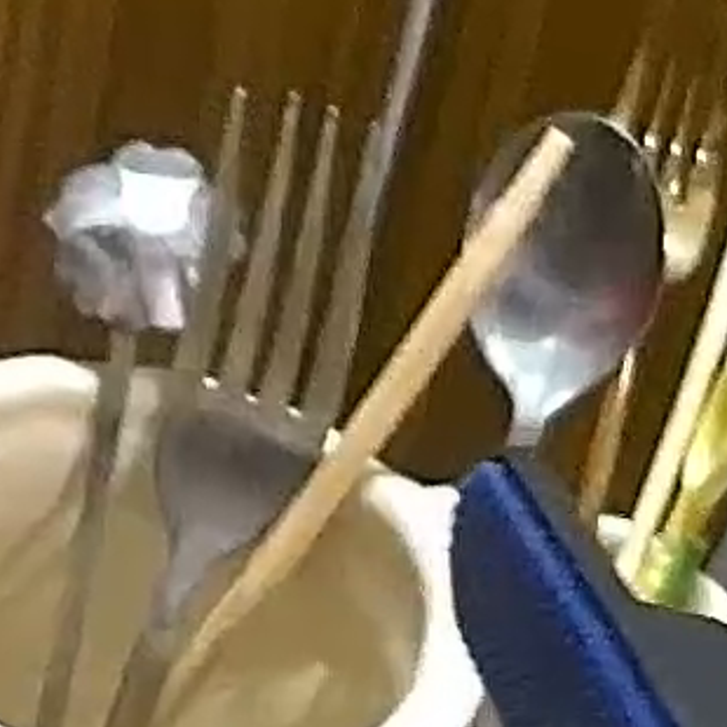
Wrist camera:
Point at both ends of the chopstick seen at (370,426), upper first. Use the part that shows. (564,132) and (159,708)
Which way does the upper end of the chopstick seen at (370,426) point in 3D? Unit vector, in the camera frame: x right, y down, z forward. (0.56, -0.82, -0.11)
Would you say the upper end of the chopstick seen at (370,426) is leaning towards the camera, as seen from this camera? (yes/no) yes
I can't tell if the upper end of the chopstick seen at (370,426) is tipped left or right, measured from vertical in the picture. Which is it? right
